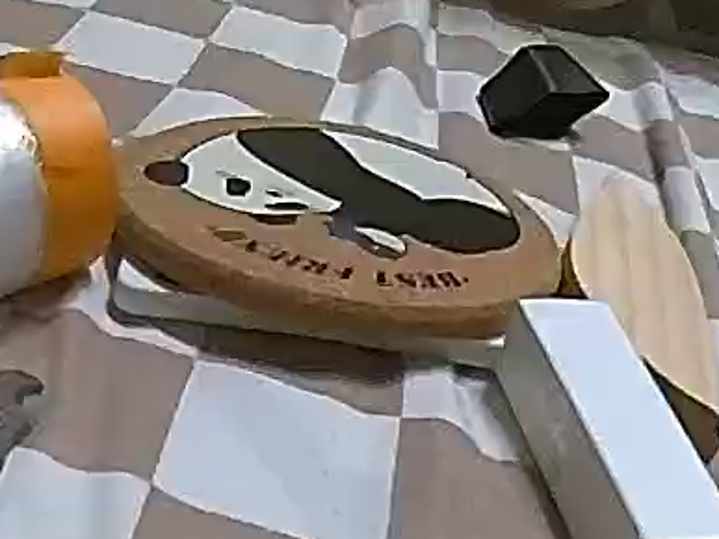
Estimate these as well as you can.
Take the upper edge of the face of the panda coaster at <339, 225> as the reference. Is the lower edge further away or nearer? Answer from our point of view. nearer
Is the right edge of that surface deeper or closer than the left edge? deeper
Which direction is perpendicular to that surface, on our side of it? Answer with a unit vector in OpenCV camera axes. (0.23, -0.86, -0.45)
